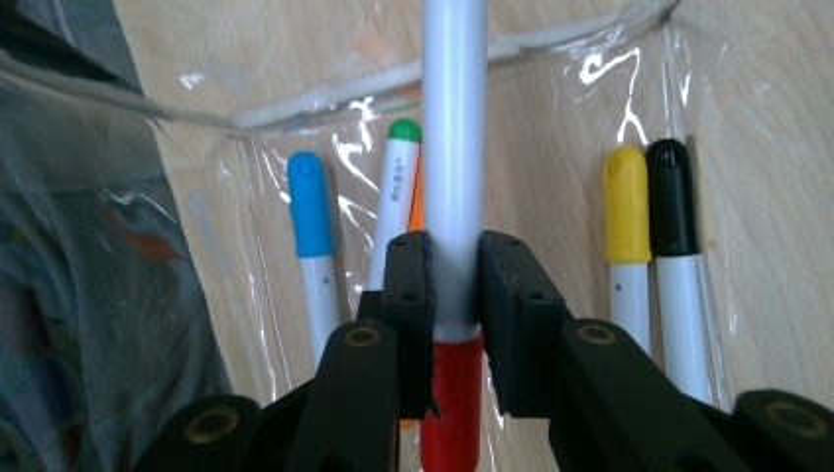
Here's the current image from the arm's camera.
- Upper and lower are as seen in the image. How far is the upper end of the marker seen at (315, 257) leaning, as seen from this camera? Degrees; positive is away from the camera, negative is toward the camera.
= -7
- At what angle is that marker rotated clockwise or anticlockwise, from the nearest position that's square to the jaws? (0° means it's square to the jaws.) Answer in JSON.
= {"direction": "anticlockwise", "degrees": 6}
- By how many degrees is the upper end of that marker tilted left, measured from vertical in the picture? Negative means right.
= 7
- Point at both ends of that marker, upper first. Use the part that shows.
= (302, 152) and (329, 362)
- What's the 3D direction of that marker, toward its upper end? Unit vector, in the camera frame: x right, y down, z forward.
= [-0.10, -0.99, -0.09]
